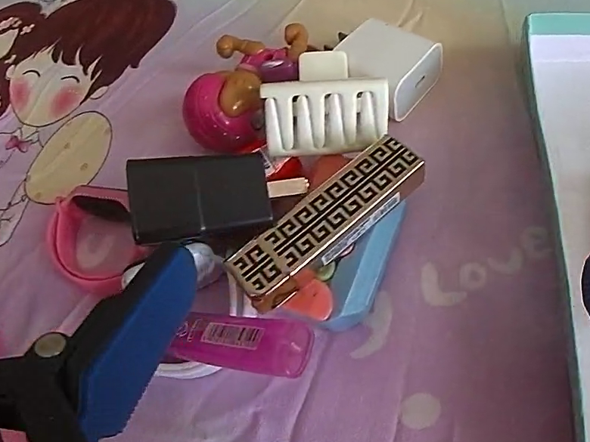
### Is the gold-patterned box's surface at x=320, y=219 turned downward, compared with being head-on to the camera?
no

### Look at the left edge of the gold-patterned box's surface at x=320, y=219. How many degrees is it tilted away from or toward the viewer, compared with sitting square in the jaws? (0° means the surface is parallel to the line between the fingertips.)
3 deg away from the viewer

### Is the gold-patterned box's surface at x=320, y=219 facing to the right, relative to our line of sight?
no

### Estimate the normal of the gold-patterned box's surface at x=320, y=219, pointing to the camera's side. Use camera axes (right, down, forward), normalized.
x=-0.21, y=-0.44, z=-0.87

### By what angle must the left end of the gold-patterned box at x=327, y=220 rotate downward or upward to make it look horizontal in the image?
turn it 39 deg upward

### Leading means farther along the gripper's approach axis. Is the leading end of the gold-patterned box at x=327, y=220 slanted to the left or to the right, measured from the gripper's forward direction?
to the right

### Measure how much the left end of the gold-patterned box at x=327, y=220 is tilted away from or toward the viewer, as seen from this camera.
11 deg toward the viewer

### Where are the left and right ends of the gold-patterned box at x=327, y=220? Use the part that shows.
x=240, y=289 and x=414, y=149

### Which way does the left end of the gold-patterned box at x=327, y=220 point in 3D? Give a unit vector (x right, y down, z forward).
x=-0.78, y=0.62, z=-0.13

